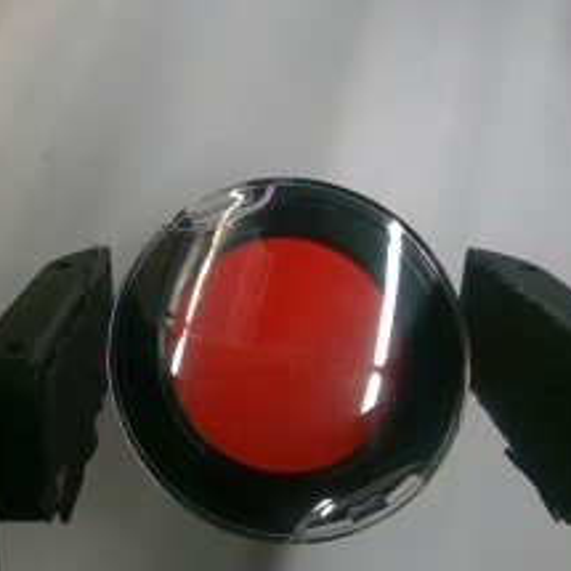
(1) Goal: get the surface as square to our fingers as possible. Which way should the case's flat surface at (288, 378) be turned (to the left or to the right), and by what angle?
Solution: turn it 2 deg left
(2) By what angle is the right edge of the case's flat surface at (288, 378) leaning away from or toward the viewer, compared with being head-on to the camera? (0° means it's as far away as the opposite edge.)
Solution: 6 deg away
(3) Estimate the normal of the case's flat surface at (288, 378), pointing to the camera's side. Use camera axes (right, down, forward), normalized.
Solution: x=0.11, y=-0.19, z=-0.98
